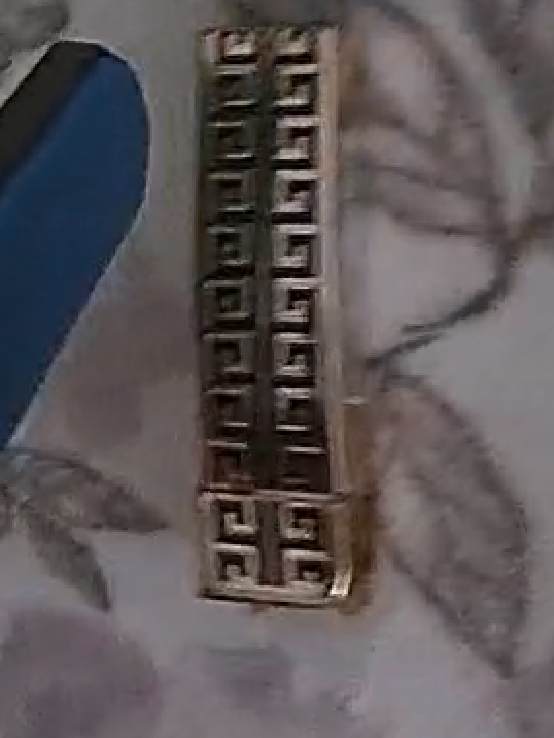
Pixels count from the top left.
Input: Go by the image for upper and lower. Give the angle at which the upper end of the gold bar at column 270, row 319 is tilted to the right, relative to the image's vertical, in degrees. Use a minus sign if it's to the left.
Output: -3
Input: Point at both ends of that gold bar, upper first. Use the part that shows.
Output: column 264, row 24 and column 293, row 611
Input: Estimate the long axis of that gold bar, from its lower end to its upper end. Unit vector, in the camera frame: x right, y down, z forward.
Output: (-0.02, -1.00, -0.01)
